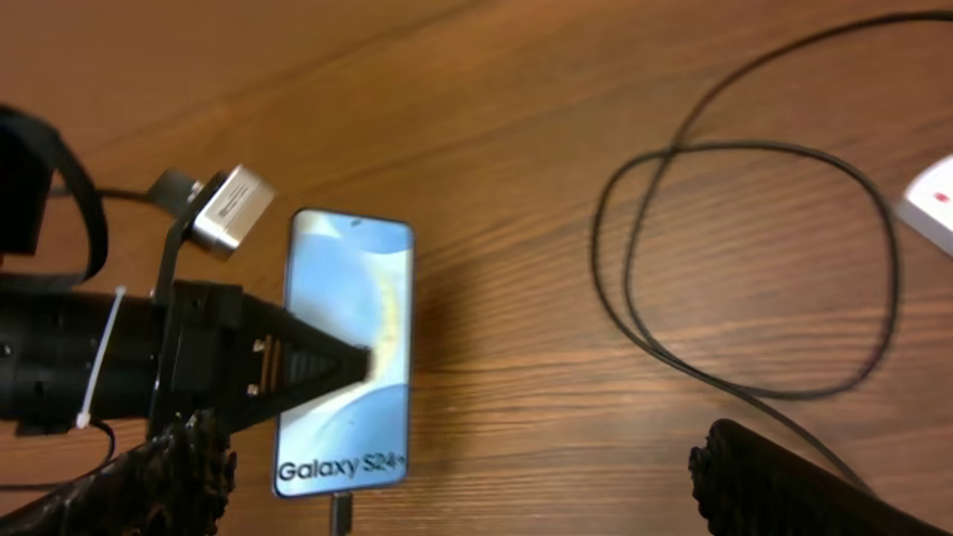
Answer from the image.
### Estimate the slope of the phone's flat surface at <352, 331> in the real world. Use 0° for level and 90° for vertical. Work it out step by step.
Normal (right, down, forward): x=0.45, y=-0.18, z=-0.87
Up: x=-0.33, y=-0.28, z=-0.90
Result: 47°

